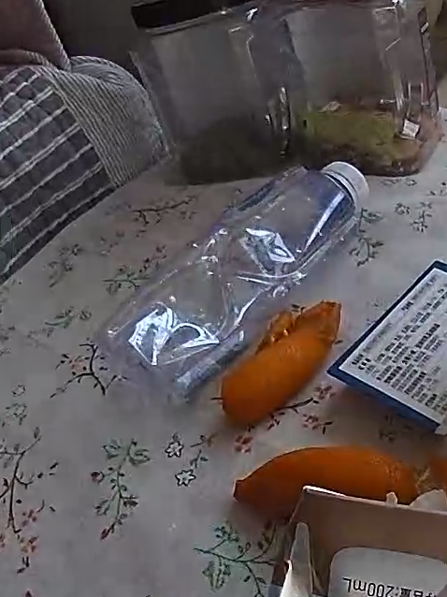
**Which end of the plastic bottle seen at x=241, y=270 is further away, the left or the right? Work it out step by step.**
Ends: right x=354, y=165; left x=135, y=382
Axis, left to right (right, down, forward): (0.63, -0.66, 0.42)
Result: The right end.

